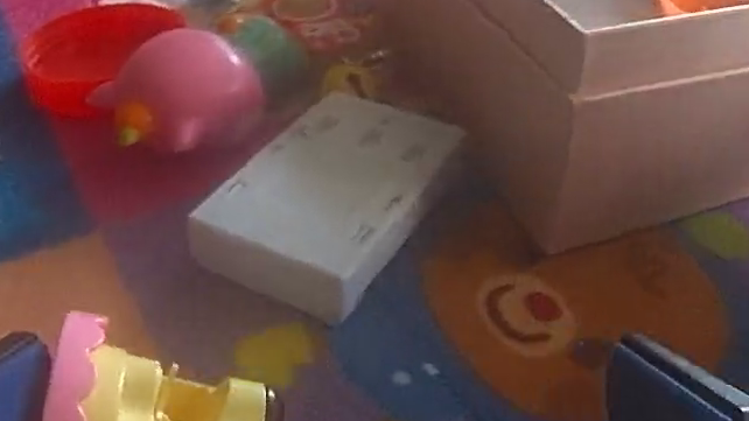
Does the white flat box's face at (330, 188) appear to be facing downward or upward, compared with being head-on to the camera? Upward.
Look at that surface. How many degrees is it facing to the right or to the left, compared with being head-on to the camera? To the left by 2 degrees.
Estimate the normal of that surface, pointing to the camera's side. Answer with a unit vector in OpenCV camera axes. x=0.01, y=-0.77, z=-0.63
